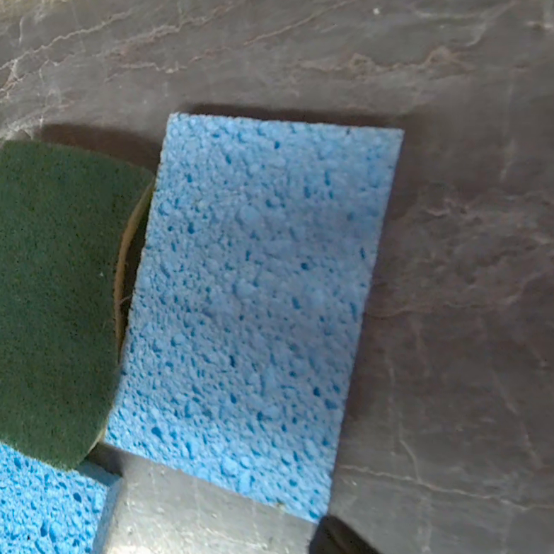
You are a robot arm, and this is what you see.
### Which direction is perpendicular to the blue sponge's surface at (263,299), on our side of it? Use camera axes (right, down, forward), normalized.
x=-0.01, y=-0.09, z=-1.00

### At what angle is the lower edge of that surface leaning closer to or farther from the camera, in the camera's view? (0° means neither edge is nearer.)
closer by 3 degrees

